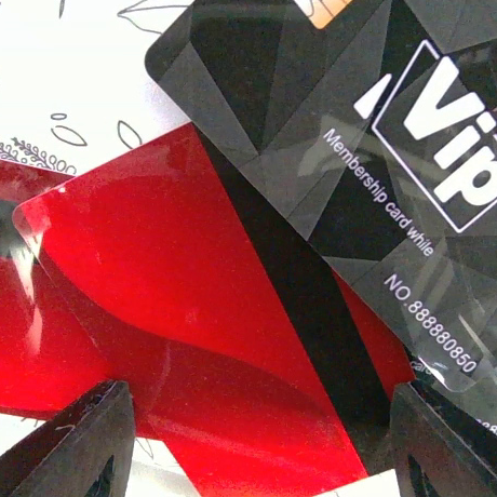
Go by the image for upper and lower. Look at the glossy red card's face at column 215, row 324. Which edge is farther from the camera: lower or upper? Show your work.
Normal (right, down, forward): (-0.02, 0.38, -0.92)
Result: The lower edge
